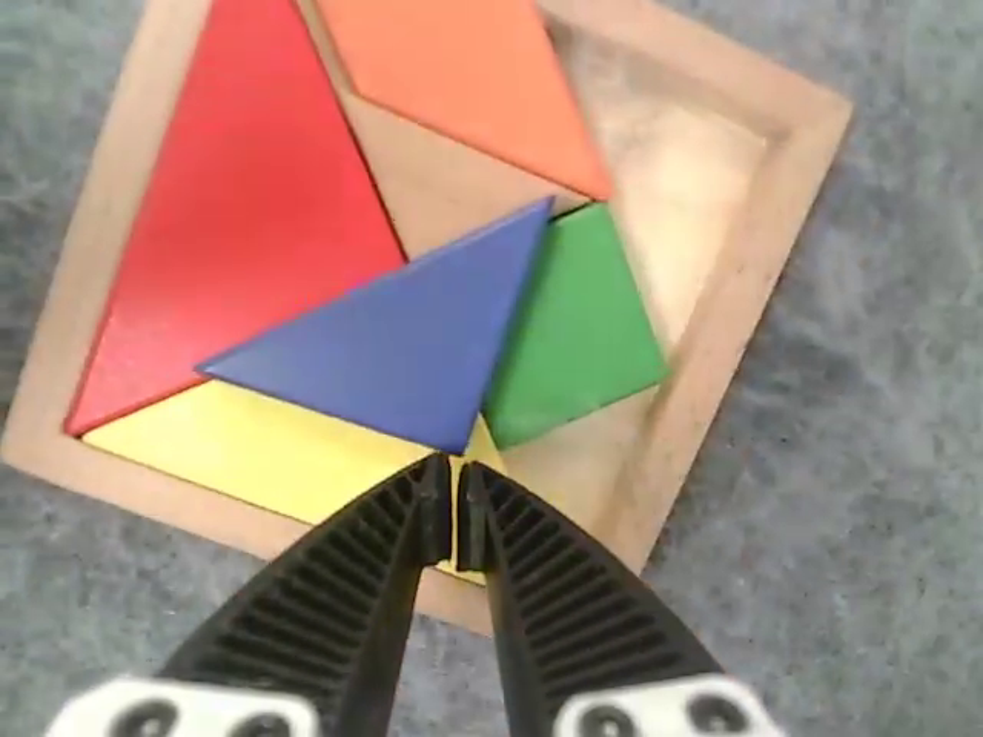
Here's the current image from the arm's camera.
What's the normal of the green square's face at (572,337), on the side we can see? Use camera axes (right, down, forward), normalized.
(0.06, 0.14, -0.99)

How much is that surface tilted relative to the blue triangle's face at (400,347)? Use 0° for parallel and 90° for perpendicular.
3 degrees

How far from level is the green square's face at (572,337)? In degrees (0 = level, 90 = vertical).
2 degrees

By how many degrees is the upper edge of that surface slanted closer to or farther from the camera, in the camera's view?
6 degrees closer to the camera

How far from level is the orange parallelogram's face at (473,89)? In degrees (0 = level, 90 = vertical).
2 degrees

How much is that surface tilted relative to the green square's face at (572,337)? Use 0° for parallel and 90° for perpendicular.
1 degree

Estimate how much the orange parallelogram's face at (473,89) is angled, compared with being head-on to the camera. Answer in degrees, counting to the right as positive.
2

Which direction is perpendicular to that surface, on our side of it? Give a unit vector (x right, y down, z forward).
(0.05, 0.17, -0.98)

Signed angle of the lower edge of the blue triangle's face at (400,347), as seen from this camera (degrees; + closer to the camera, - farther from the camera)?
-4

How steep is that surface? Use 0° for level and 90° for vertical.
5 degrees

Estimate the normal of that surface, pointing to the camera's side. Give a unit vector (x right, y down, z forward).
(0.01, 0.11, -0.99)

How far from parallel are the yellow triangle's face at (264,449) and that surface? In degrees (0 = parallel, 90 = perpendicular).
3 degrees

